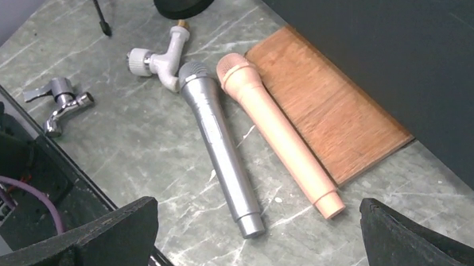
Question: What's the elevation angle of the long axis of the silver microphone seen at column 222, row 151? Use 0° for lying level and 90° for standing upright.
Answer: 5°.

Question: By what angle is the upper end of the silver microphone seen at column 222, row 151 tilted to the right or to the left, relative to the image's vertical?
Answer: 21° to the left.

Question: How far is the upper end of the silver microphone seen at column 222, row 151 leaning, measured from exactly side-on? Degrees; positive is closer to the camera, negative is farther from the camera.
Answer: -25

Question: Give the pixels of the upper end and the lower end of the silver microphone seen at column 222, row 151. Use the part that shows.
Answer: column 189, row 62 and column 254, row 236

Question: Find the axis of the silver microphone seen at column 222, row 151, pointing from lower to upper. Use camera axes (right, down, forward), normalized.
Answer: x=-0.33, y=-0.84, z=0.42

